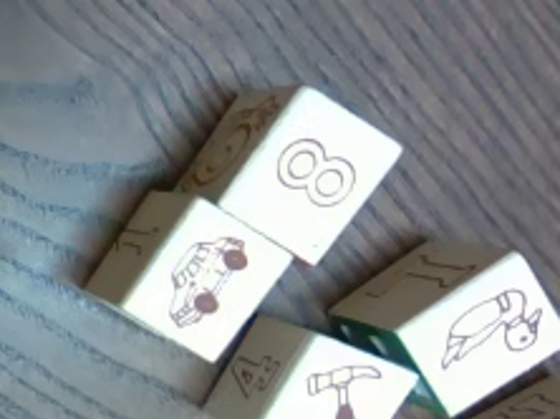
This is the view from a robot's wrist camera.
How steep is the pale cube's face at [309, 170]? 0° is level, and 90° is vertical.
2°

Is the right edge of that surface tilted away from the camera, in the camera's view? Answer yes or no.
yes

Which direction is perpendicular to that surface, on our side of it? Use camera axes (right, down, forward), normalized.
x=0.49, y=0.06, z=-0.87

